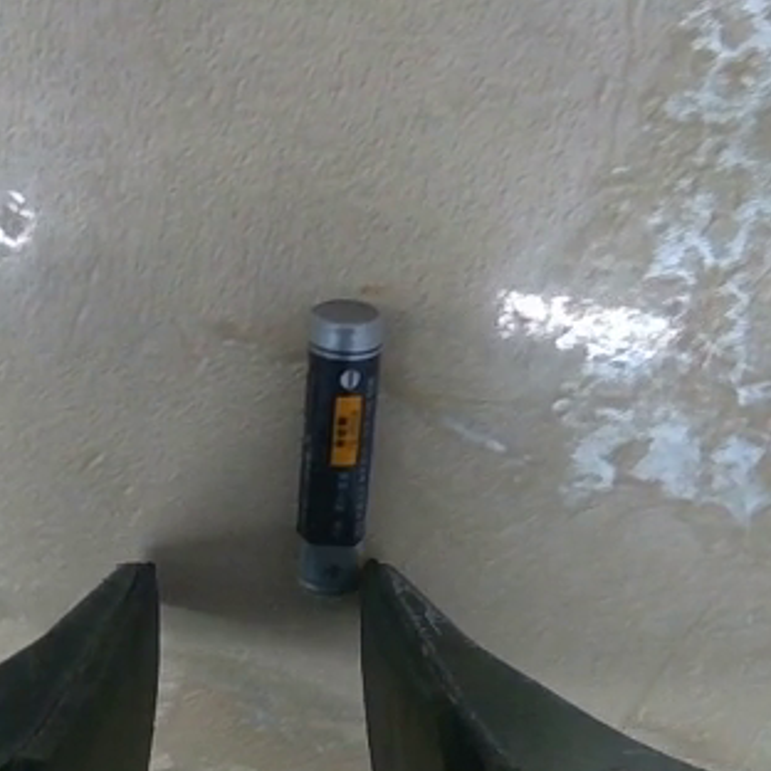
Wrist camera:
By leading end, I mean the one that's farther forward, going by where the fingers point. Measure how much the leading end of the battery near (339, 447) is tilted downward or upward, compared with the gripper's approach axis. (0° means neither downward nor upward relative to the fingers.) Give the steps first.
Ends: upper (349, 300); lower (328, 594)
Axis, lower to upper (right, down, forward): x=0.08, y=-0.87, z=-0.48
Fingers: x=-0.08, y=-0.71, z=0.70
Result: upward by 74°
